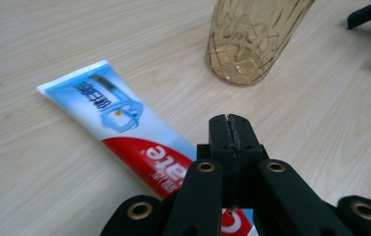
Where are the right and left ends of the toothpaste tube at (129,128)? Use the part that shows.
(185,181) and (64,66)
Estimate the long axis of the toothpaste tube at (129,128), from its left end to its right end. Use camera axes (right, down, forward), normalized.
x=0.70, y=0.56, z=-0.45
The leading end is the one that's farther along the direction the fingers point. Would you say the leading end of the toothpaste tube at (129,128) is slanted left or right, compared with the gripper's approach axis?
Left.
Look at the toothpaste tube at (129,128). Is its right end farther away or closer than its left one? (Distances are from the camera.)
Closer.
